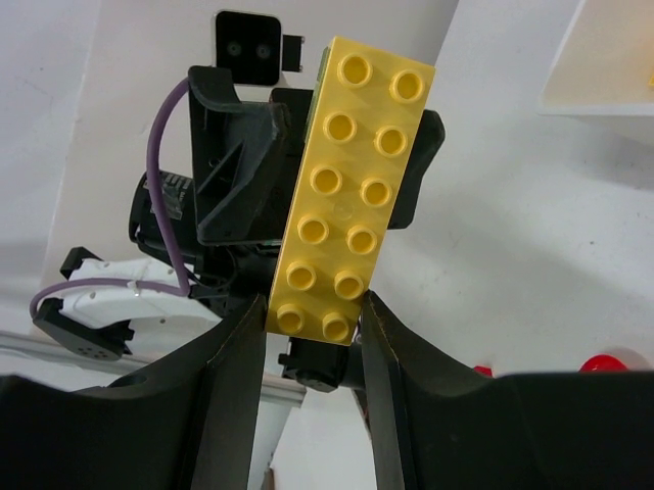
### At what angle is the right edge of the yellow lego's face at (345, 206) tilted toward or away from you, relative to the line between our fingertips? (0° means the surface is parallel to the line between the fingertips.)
Away from me by 2 degrees

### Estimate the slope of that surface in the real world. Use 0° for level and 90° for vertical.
82 degrees

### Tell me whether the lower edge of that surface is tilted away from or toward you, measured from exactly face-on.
Away from me

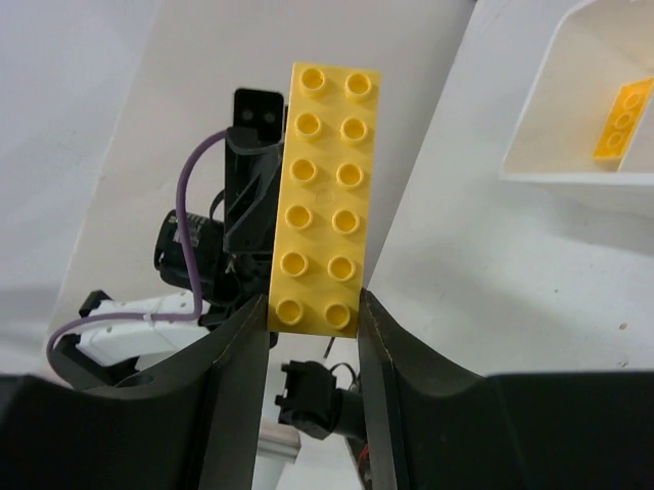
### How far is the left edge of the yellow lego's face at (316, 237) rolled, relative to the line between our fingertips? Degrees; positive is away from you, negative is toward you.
-1

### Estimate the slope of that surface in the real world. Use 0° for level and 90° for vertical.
78 degrees

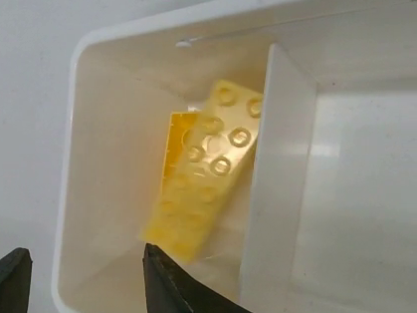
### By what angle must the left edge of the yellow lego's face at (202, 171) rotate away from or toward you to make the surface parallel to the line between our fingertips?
Turn it toward me by 42 degrees

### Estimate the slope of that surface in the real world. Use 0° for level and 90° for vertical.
3 degrees

